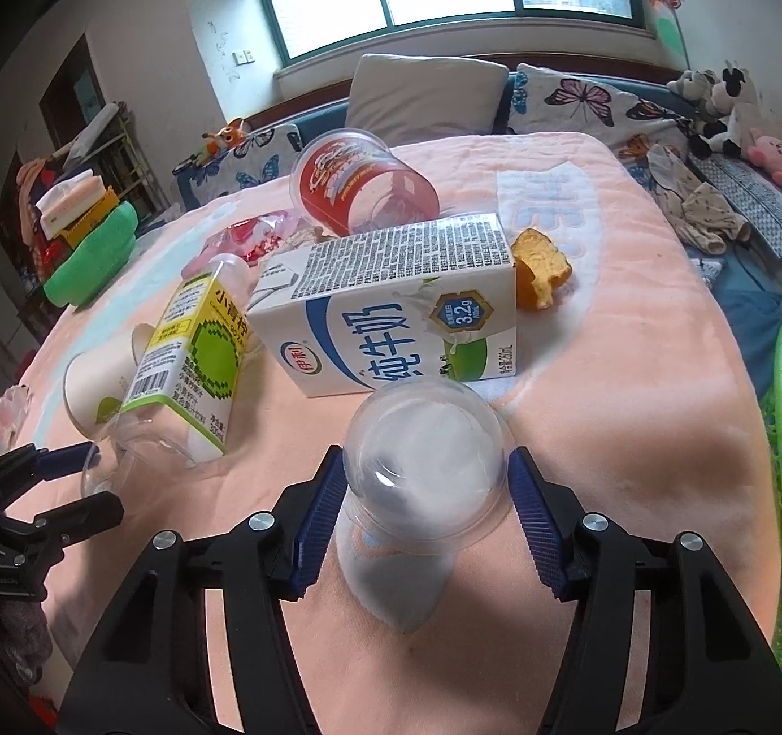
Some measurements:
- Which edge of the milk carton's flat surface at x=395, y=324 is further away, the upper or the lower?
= lower
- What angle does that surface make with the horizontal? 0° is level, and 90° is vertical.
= 89 degrees
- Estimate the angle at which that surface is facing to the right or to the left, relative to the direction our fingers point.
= 0 degrees
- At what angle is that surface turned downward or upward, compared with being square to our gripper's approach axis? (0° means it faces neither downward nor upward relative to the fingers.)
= down by 37 degrees
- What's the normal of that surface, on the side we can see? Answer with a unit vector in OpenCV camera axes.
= x=-0.07, y=0.79, z=-0.61
